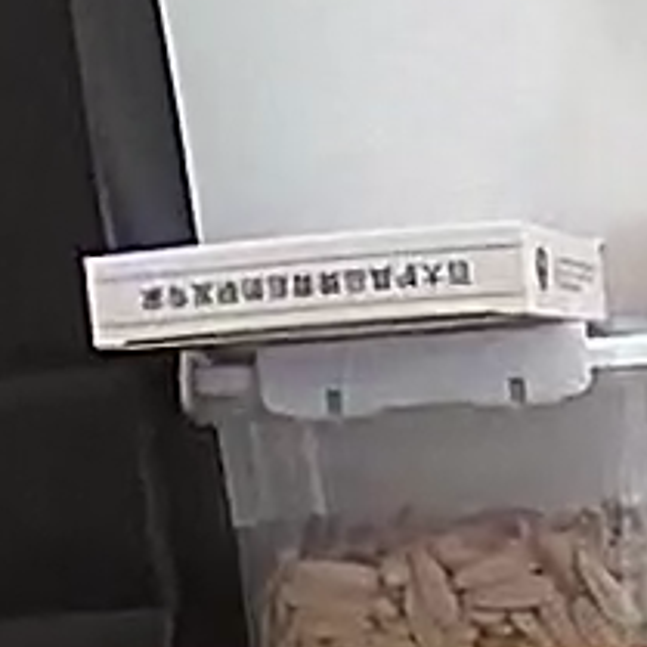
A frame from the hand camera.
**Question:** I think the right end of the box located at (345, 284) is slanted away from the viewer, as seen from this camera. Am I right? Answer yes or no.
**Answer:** no

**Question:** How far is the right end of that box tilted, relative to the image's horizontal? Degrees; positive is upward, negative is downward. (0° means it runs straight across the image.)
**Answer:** 4

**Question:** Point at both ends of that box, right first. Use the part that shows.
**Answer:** (603, 270) and (88, 305)

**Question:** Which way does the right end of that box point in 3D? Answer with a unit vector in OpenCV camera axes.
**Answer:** [0.97, -0.08, -0.21]

